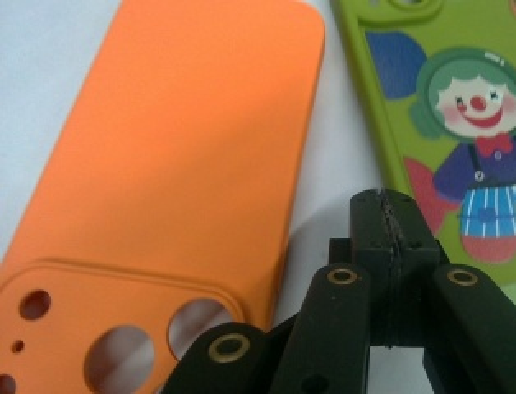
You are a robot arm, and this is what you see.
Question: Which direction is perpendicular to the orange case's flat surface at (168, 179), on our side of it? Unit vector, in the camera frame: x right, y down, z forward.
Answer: [-0.15, -0.34, -0.93]

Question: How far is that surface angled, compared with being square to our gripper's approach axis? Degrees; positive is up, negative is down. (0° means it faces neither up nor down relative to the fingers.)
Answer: 39

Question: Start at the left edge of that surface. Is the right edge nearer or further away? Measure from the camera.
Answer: Nearer.

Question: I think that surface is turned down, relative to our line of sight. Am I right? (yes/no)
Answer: No.

